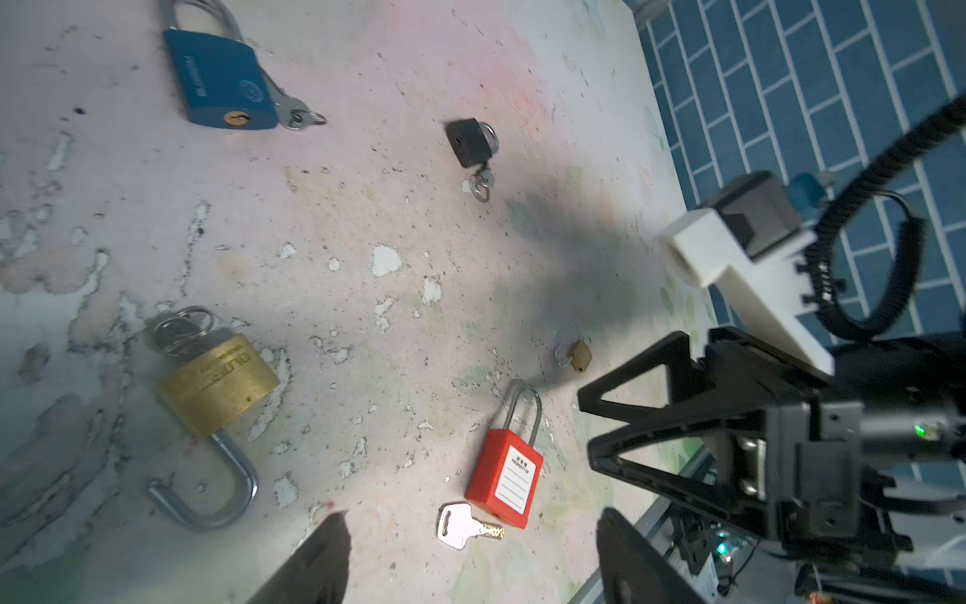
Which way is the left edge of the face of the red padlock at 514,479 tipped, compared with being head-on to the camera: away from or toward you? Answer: toward
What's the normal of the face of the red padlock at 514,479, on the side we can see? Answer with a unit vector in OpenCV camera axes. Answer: (0.64, -0.26, -0.72)
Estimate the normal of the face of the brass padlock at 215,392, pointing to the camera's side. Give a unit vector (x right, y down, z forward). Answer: (0.65, -0.26, -0.72)
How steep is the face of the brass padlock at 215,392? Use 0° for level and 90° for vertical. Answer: 0 deg
